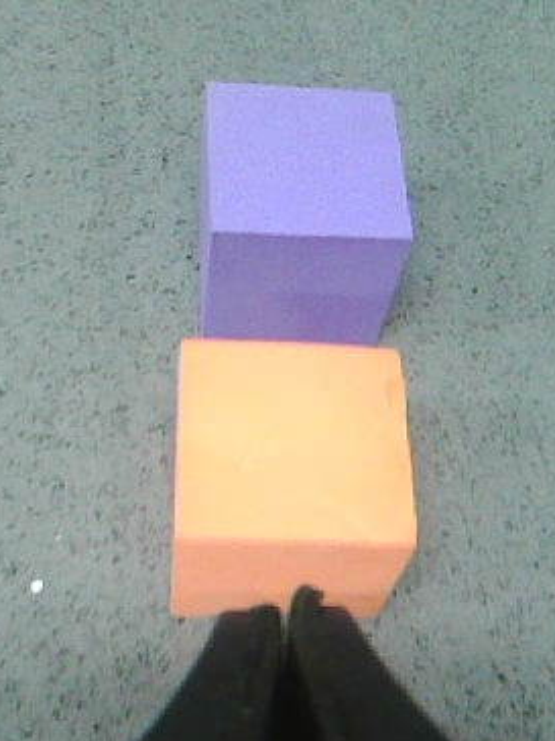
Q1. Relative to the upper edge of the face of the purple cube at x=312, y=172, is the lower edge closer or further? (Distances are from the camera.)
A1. Closer.

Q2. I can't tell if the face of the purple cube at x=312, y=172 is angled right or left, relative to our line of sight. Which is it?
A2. Right.

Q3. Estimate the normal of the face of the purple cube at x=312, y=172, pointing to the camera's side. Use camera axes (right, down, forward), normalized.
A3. (0.10, -0.53, -0.84)

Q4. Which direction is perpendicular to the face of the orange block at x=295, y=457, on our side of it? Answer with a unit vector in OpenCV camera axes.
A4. (0.10, -0.55, -0.83)

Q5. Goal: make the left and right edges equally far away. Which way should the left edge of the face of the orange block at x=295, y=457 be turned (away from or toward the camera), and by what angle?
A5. Turn it 8 degrees away from the camera.

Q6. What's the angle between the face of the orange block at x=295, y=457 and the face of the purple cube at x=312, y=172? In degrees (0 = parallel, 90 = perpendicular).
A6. 1 degree.

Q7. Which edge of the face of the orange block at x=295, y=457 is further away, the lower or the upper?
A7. The upper edge.

